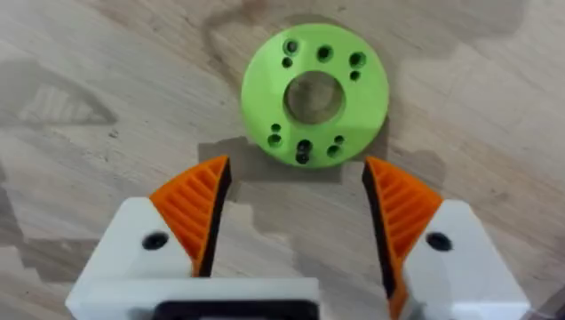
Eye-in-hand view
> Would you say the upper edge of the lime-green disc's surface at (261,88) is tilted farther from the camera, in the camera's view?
no
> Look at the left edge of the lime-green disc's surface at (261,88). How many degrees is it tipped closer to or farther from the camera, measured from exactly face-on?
7 degrees farther
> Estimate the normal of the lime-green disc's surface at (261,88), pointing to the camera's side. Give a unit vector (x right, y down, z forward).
[-0.07, 0.37, -0.93]
